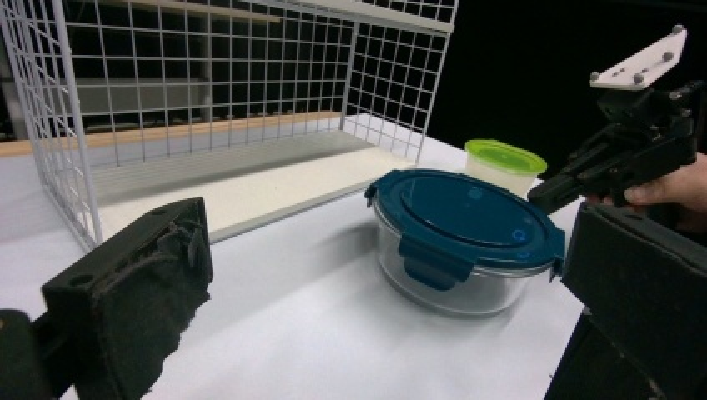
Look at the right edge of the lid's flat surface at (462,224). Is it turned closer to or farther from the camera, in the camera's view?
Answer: Farther
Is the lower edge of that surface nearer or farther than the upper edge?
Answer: Nearer
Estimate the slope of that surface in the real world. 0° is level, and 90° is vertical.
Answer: 1°
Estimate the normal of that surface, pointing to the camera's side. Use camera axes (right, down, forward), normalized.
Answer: [0.15, -0.87, -0.47]
